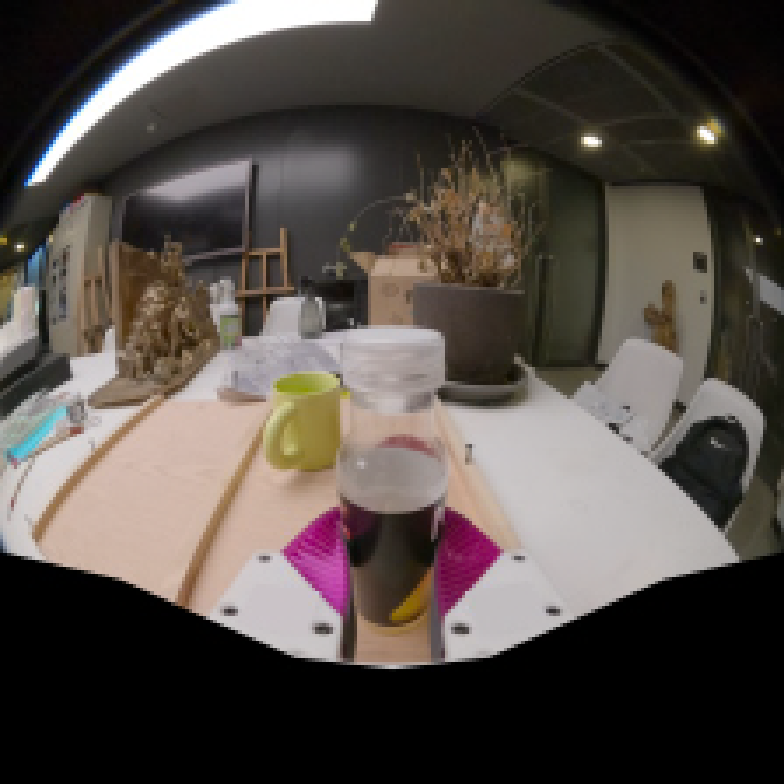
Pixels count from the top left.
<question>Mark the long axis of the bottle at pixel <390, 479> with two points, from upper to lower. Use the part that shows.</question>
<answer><391, 327> and <390, 628></answer>
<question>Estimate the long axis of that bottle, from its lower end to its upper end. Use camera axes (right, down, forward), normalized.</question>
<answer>(0.01, -0.97, -0.23)</answer>
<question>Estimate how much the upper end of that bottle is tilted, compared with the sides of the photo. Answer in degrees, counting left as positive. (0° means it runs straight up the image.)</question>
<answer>0</answer>
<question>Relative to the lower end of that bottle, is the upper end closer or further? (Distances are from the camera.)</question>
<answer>closer</answer>
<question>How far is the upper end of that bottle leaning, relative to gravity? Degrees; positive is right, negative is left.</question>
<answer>-1</answer>
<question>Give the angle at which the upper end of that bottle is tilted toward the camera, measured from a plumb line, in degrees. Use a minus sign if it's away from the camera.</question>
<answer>-9</answer>
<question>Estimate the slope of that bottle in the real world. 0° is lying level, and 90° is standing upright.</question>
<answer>81 degrees</answer>
